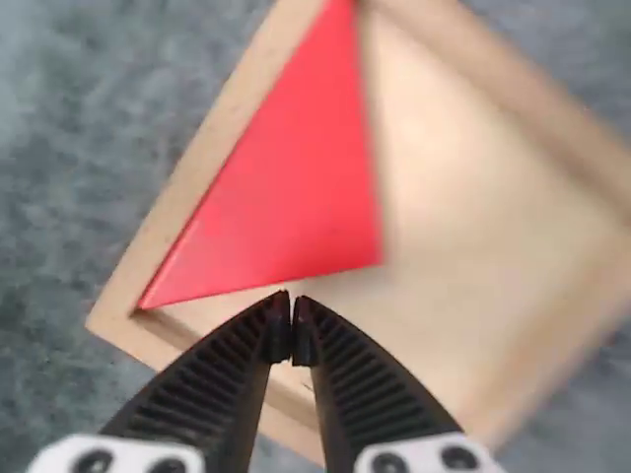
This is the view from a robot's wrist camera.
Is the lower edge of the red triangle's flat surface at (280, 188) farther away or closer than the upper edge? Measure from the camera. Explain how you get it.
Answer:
Normal (right, down, forward): (-0.06, 0.26, -0.96)
Result: farther away
